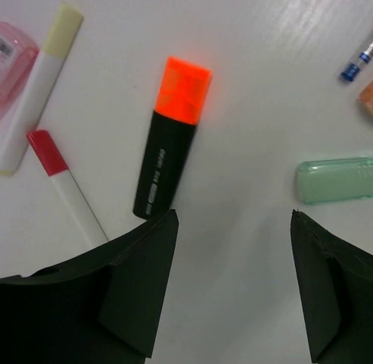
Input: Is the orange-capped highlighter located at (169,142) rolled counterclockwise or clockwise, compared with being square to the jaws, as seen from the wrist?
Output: Clockwise.
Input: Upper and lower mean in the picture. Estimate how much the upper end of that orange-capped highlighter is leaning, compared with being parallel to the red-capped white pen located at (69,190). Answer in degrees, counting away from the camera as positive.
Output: -10
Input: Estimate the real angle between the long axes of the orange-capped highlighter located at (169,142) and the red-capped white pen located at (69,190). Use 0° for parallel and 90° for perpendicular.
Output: 38 degrees.
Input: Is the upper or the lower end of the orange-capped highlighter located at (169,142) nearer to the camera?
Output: Upper.
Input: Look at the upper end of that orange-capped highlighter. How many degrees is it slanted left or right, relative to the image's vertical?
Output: Right by 16 degrees.
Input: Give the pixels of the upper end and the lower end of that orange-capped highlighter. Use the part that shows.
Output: (192,64) and (147,219)
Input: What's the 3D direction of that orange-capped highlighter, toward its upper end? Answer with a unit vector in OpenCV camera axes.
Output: (0.28, -0.88, -0.38)
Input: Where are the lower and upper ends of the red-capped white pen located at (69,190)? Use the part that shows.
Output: (99,245) and (36,130)
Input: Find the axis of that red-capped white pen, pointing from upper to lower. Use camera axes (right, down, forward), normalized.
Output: (0.36, 0.90, 0.24)
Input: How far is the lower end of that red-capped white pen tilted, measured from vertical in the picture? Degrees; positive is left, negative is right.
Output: -29
